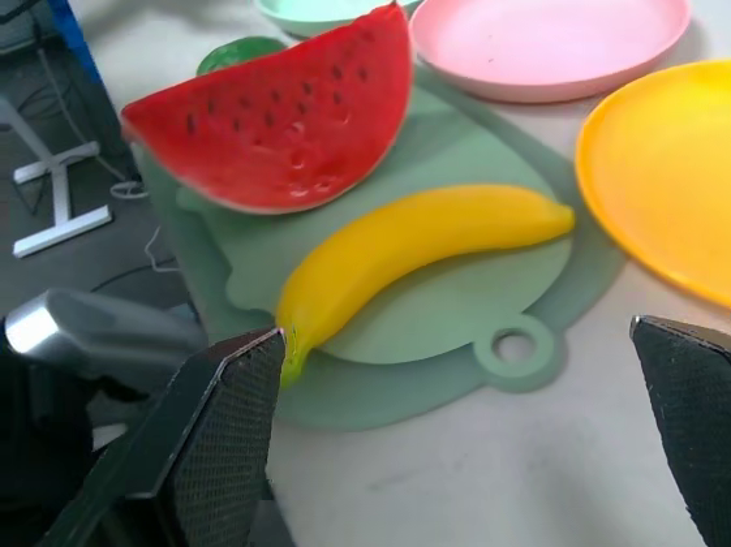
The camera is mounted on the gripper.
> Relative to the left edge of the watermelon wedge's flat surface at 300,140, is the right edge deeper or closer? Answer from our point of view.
Deeper.
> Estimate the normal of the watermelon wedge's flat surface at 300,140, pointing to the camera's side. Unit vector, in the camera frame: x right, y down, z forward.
x=0.38, y=0.21, z=-0.90
